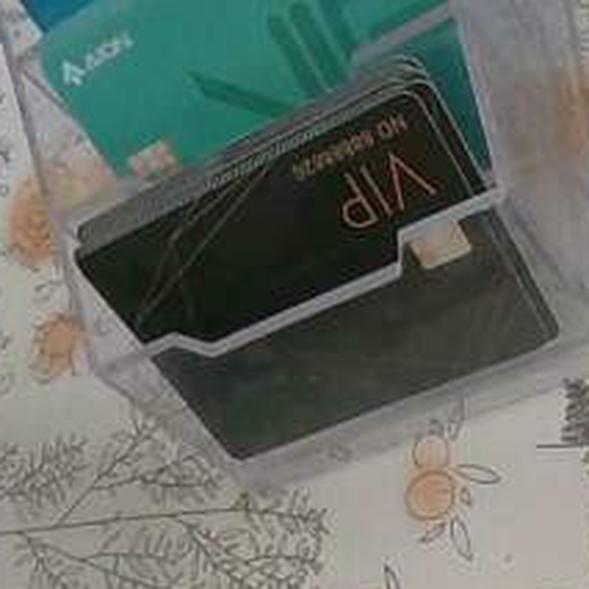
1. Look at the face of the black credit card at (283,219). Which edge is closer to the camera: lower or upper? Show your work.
Normal (right, down, forward): x=-0.34, y=0.45, z=-0.82
Result: upper
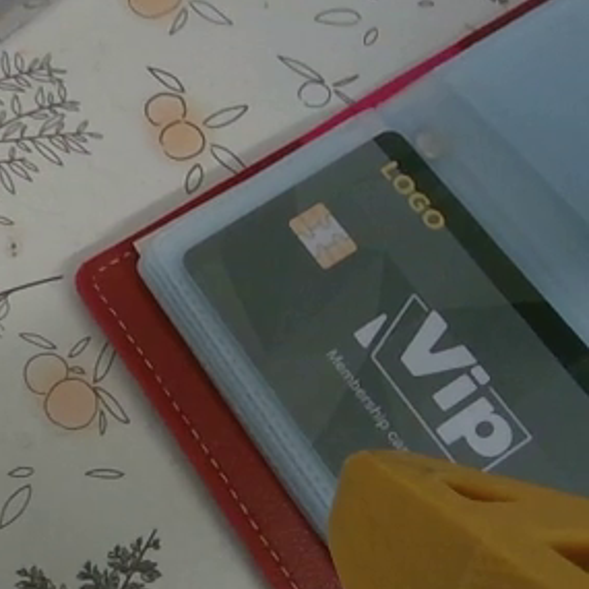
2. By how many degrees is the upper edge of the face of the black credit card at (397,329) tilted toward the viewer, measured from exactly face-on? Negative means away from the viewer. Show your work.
Normal (right, down, forward): x=0.37, y=-0.23, z=-0.90
Result: -13
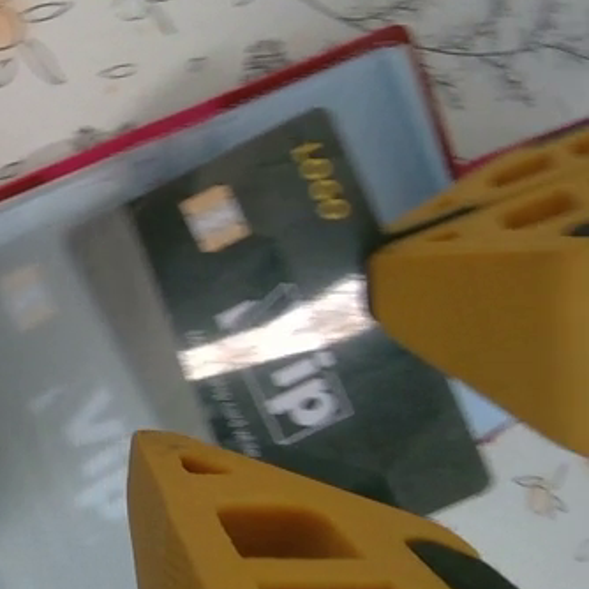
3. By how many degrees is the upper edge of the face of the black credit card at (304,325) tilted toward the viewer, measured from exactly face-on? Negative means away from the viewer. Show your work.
Normal (right, down, forward): x=0.35, y=0.24, z=-0.91
Result: 17
